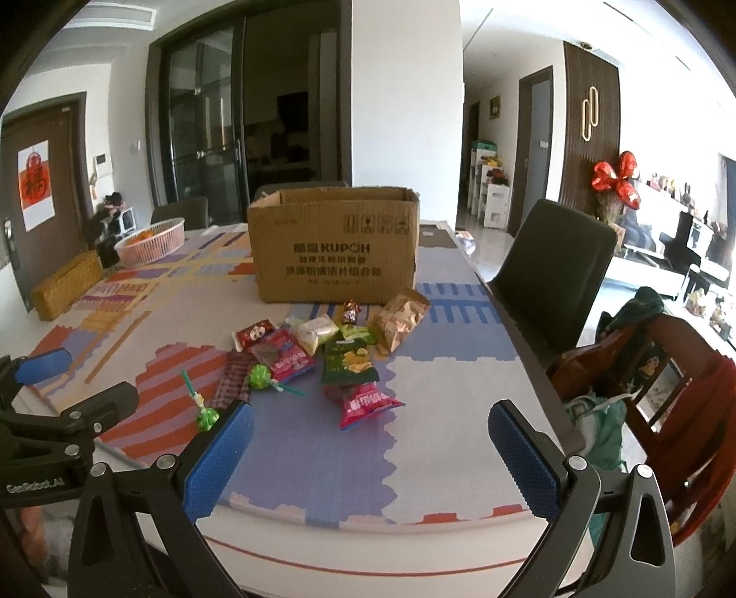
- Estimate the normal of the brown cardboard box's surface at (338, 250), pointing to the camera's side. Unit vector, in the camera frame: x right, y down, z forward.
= x=-0.06, y=0.52, z=-0.85
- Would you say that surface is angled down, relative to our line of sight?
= Yep.
